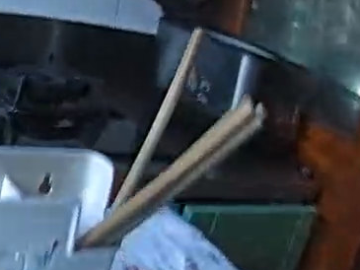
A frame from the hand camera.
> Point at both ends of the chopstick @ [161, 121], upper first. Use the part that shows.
[200, 28] and [116, 212]
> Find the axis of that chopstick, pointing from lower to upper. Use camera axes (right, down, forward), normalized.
[0.48, -0.88, 0.00]
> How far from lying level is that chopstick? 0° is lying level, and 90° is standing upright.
72 degrees
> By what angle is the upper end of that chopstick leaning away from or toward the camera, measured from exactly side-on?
0 degrees
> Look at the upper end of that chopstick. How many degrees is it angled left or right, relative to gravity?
right by 13 degrees
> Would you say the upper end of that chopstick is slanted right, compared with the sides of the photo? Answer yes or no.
yes
